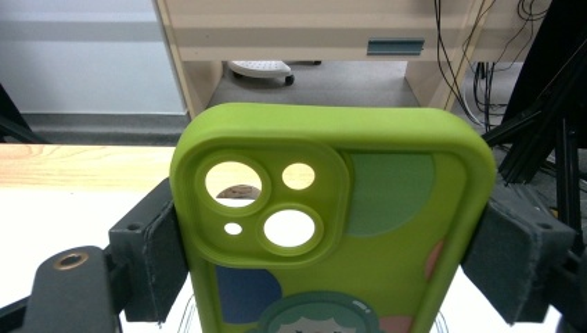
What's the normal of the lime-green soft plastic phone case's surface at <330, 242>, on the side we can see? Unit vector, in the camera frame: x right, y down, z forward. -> x=-0.01, y=0.51, z=-0.86
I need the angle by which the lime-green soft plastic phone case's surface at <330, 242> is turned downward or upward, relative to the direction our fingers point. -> 13 degrees downward
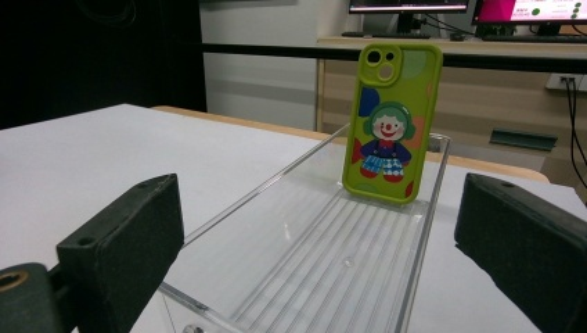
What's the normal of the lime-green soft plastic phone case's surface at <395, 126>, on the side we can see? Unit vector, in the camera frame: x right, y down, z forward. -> x=-0.44, y=0.11, z=-0.89
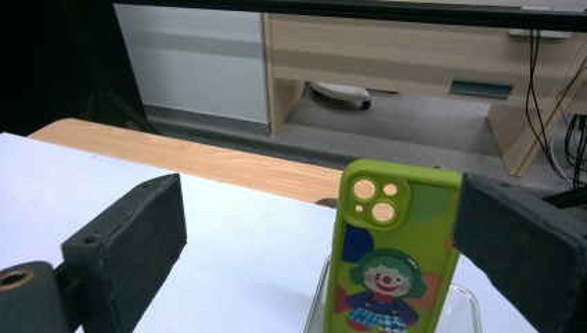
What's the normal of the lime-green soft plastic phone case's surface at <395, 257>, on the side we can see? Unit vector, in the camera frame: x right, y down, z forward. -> x=-0.28, y=0.36, z=-0.89
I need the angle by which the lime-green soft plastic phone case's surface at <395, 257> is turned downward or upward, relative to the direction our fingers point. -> 4 degrees downward
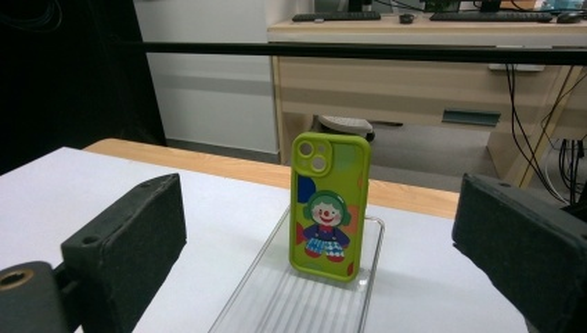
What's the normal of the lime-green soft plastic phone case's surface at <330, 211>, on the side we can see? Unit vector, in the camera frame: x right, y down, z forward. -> x=-0.33, y=0.24, z=-0.91
